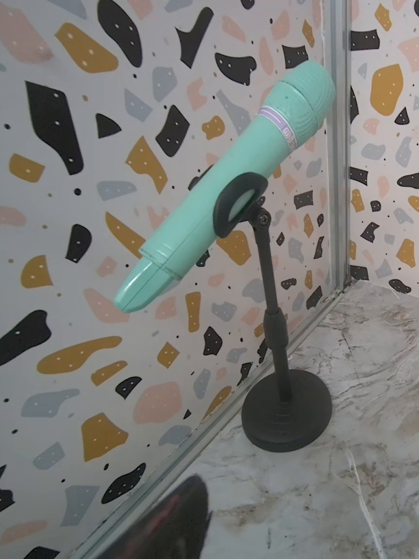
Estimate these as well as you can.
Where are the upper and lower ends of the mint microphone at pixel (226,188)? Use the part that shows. (326,71) and (122,311)
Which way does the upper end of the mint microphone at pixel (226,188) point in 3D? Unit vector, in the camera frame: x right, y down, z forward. x=0.61, y=-0.79, z=0.00
